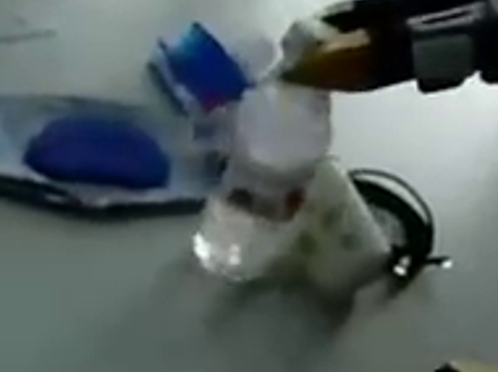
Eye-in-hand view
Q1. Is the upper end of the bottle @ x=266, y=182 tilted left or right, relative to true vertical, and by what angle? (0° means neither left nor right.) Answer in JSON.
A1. {"direction": "none", "degrees": 0}

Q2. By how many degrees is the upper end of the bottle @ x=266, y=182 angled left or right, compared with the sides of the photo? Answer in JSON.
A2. {"direction": "right", "degrees": 21}

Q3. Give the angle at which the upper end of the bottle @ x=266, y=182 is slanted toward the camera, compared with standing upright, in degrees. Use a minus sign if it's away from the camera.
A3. -6

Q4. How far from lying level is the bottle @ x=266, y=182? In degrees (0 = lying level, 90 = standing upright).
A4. 84°

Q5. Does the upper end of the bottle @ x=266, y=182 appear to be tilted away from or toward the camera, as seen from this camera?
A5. Toward

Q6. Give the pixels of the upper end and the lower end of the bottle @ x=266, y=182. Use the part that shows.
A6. x=301, y=83 and x=227, y=279

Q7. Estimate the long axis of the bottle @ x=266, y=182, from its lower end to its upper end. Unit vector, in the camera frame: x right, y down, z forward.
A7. x=0.28, y=-0.79, z=-0.55

